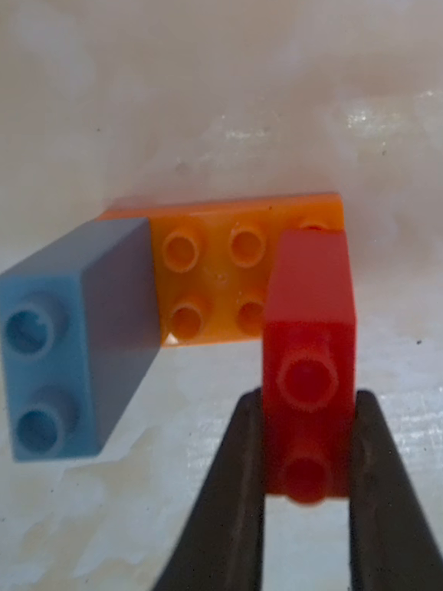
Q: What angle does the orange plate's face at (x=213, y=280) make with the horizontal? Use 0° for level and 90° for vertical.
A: 3 deg
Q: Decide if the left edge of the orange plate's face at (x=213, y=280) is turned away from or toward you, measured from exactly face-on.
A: away
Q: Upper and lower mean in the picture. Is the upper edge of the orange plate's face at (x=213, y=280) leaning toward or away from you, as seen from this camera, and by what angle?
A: toward by 16 deg
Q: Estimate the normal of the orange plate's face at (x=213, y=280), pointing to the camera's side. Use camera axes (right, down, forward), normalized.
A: [-0.16, 0.30, -0.94]
